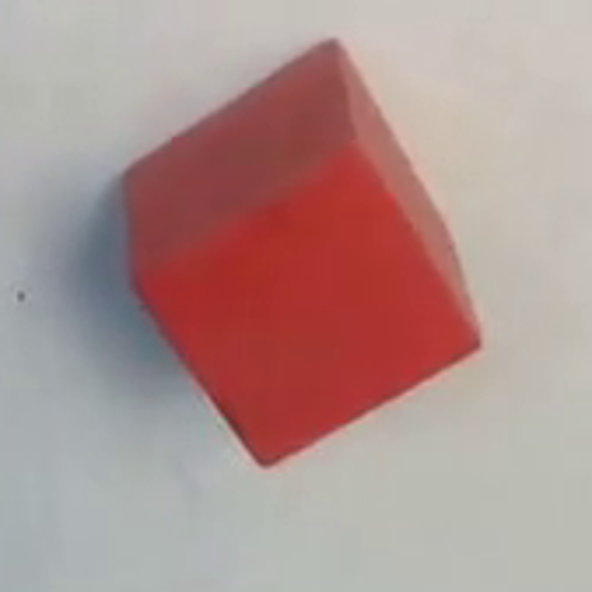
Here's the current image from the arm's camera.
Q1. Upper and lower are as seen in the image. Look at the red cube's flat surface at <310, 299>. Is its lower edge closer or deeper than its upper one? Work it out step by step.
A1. Normal (right, down, forward): [0.05, 0.47, -0.88]
Result: deeper

